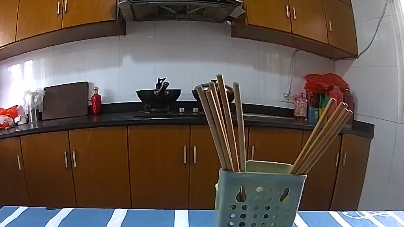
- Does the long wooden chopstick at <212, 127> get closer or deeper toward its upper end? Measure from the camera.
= closer
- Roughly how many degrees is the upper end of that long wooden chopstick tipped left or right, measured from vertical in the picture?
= 17° left
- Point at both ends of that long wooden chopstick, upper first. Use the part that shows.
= <199, 86> and <225, 170>
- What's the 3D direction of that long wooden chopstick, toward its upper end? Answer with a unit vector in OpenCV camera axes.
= [-0.28, -0.87, -0.40]
